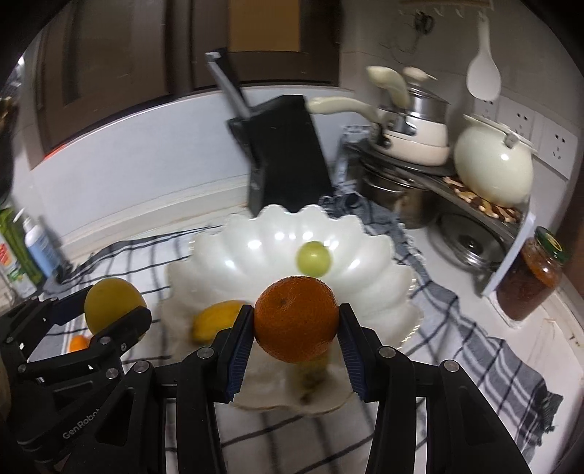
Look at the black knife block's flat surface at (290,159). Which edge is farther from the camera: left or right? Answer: Right.
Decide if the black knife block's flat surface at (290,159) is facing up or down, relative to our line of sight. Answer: Down.
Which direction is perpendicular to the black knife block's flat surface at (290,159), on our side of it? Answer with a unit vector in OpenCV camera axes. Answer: [0.42, 0.52, -0.74]
